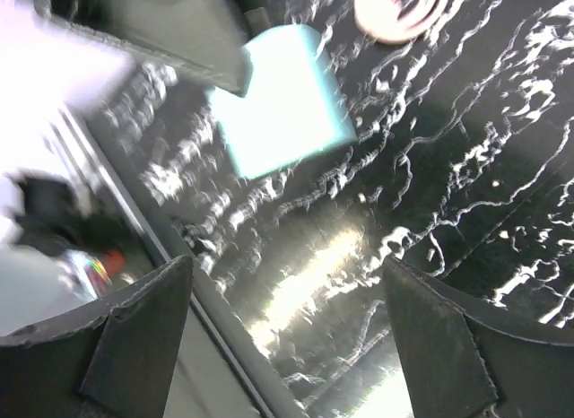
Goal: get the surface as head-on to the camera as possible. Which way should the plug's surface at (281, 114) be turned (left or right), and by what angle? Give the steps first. Normal (right, down, forward): (-0.38, 0.22, -0.90)
Result: turn it 23° right
